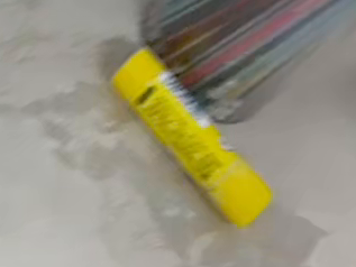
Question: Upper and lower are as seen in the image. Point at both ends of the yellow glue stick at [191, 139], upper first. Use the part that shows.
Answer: [126, 61] and [256, 217]

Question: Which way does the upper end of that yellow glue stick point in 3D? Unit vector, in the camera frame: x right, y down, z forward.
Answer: (-0.66, -0.75, 0.01)

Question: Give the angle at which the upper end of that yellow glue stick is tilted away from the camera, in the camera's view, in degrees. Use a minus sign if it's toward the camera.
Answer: 0

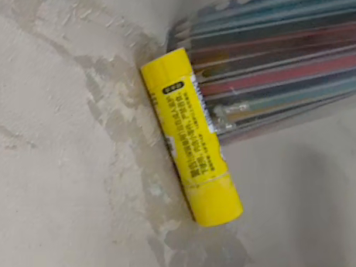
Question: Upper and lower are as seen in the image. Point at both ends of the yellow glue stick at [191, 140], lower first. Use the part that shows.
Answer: [222, 224] and [160, 57]

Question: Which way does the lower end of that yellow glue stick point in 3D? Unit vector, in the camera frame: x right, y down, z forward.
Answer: (0.36, 0.93, 0.09)

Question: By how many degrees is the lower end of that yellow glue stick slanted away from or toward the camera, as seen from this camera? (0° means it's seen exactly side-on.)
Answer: 6° away from the camera

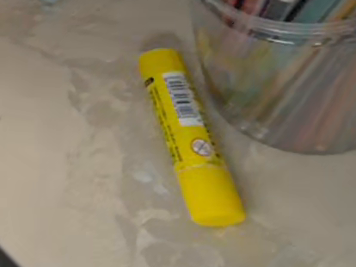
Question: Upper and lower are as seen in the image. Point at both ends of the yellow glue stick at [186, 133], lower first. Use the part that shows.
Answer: [222, 226] and [153, 49]

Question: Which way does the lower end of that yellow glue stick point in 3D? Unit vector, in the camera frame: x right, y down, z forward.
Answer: (0.24, 0.93, -0.29)

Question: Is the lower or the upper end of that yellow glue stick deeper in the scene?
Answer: the upper end

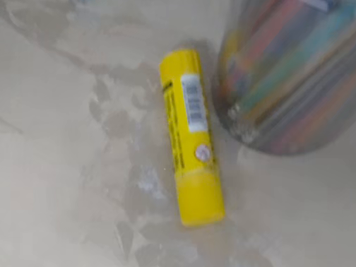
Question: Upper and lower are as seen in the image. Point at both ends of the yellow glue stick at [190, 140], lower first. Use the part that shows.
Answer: [204, 224] and [176, 50]

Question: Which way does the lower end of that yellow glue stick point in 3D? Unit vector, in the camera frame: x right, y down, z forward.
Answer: (0.19, 0.93, -0.31)

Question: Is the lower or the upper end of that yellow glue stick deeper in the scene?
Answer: the upper end

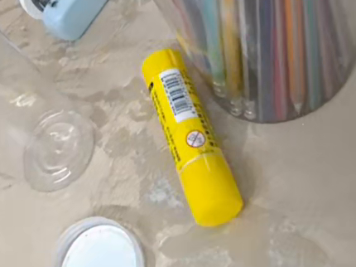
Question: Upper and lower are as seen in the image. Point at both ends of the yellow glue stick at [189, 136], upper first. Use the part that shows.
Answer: [155, 51] and [224, 223]

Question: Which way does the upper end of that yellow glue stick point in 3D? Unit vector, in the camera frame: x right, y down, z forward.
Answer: (-0.33, -0.81, 0.49)

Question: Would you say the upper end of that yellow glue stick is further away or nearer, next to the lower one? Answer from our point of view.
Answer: further away

